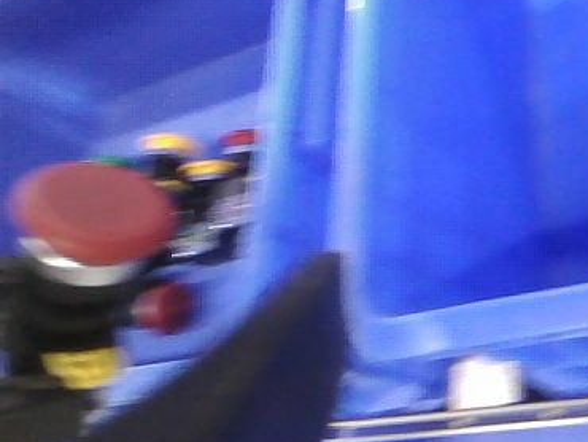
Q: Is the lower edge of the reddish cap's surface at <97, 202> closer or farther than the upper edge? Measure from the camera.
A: closer
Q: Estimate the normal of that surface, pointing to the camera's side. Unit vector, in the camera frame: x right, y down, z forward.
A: [0.24, -0.56, -0.79]
